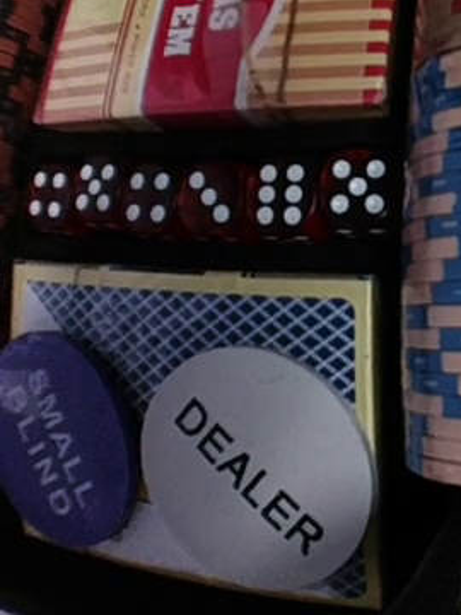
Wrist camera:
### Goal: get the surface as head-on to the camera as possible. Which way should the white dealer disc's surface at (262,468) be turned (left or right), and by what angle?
turn it 24° right

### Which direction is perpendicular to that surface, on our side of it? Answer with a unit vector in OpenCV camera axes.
x=-0.45, y=-0.04, z=-0.89

